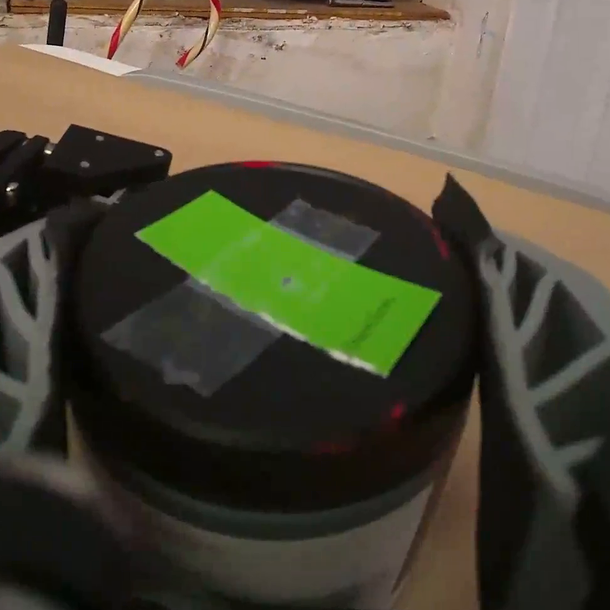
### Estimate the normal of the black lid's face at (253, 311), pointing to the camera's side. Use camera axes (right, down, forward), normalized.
(0.06, -0.64, -0.76)

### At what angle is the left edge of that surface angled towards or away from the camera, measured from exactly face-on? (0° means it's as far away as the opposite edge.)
1° towards

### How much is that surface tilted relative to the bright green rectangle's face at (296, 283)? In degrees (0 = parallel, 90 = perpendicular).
1°

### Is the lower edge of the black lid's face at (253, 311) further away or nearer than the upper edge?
nearer

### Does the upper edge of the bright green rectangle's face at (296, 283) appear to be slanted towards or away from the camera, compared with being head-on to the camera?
away

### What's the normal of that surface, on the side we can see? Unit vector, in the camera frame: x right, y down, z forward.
(0.05, -0.66, -0.75)

